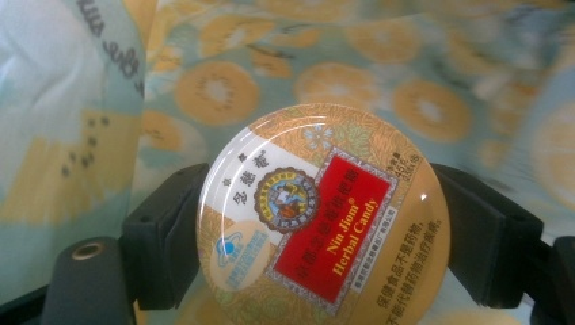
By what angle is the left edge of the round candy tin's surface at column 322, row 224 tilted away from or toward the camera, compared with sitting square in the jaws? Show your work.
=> Normal (right, down, forward): [0.00, -0.11, -0.99]
Line between the fingertips: [1.00, 0.00, 0.00]
Result: 0°
